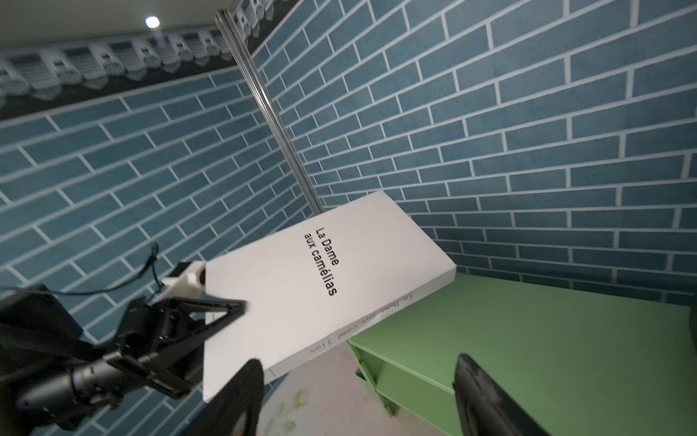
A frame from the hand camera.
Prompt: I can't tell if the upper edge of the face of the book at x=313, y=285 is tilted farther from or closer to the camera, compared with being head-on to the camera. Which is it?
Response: farther

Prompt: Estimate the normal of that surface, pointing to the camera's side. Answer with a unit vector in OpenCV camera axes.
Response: (-0.11, -0.76, -0.64)

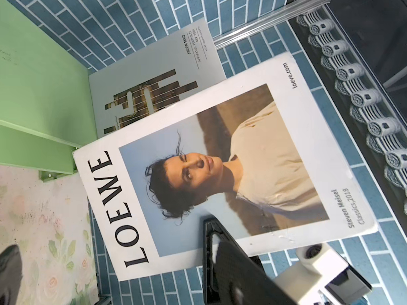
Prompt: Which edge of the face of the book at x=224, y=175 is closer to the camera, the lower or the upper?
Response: upper

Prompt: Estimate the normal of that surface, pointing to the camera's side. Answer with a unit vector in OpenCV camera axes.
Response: (0.04, 0.11, -0.99)

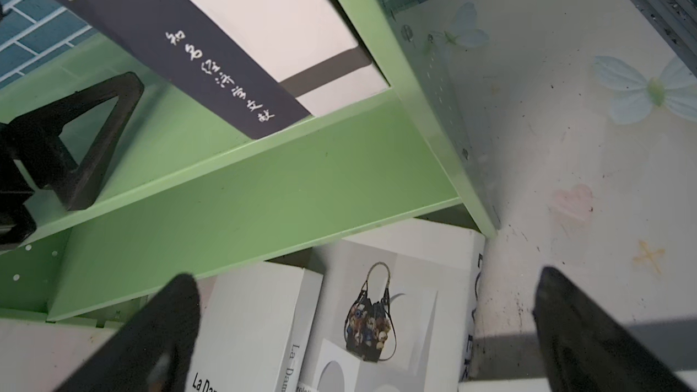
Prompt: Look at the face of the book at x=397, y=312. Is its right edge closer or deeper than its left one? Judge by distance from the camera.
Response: closer

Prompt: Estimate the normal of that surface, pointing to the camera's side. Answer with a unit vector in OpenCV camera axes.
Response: (-0.45, -0.31, -0.84)

